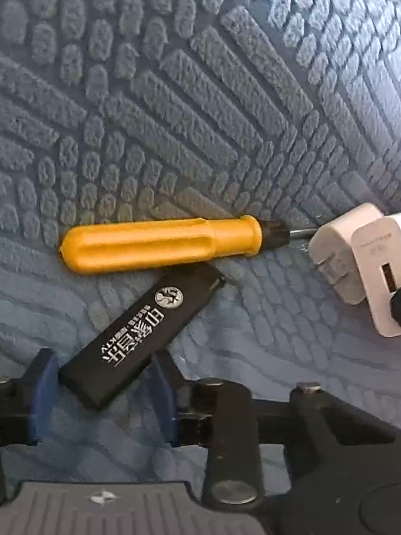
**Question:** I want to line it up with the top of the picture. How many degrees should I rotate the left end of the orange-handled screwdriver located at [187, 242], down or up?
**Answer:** turn it 6° up

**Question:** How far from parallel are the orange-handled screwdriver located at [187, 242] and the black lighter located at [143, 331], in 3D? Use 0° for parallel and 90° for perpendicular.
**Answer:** 31°

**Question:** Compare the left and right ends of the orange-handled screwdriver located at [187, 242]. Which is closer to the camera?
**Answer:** left

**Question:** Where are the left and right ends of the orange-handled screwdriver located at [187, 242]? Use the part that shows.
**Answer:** [59, 255] and [314, 229]

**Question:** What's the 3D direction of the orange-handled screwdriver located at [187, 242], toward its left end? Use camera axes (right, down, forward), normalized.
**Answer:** [-0.84, 0.11, -0.53]

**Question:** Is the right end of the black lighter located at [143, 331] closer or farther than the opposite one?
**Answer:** farther

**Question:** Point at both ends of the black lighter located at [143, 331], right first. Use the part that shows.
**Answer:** [210, 262] and [74, 398]

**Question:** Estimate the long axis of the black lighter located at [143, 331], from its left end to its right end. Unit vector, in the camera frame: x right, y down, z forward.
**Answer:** [0.56, -0.57, 0.60]

